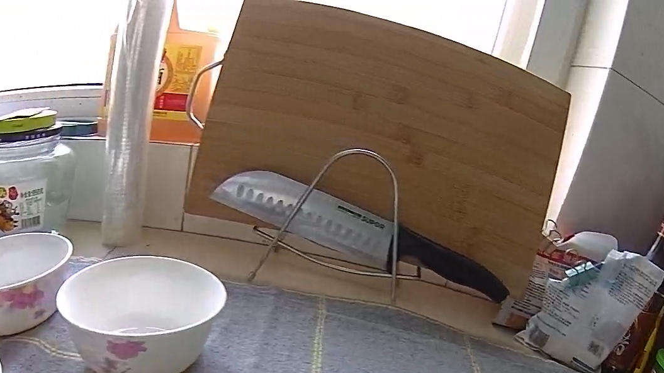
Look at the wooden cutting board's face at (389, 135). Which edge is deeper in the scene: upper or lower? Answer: the upper edge
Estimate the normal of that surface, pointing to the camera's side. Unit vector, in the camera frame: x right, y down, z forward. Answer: [0.06, -0.11, -0.99]
